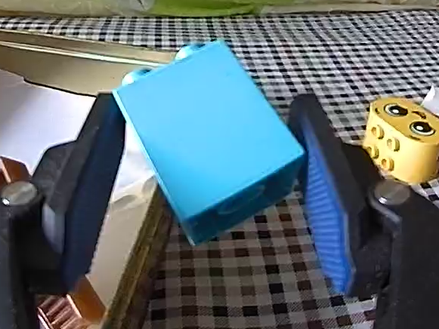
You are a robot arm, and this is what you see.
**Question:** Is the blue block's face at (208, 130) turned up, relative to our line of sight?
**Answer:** Yep

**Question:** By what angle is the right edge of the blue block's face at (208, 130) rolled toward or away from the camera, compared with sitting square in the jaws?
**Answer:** Toward the camera by 4 degrees

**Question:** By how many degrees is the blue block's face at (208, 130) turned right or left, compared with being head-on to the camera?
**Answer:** Left by 3 degrees

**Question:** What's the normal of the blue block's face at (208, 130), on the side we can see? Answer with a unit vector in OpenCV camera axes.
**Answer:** [-0.03, -0.34, -0.94]

